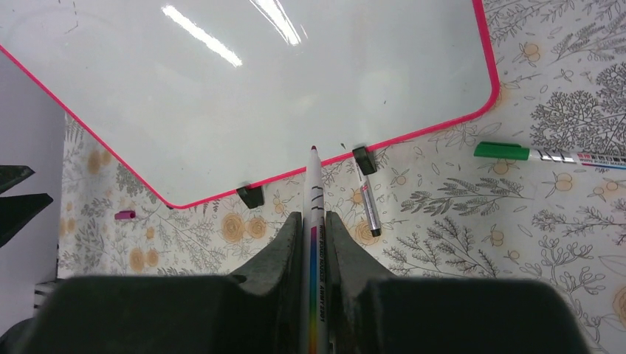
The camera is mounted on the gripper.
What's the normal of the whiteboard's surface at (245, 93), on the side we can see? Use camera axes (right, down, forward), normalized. [-0.20, 0.65, -0.73]
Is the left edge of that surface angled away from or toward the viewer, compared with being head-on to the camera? away
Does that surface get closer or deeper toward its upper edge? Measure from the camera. closer
